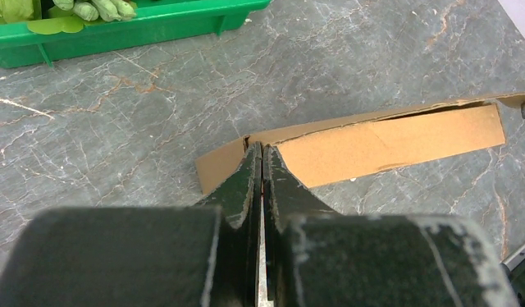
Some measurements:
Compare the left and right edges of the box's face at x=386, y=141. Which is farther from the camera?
The right edge.

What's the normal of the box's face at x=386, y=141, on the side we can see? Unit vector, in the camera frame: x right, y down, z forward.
(0.36, 0.03, -0.93)

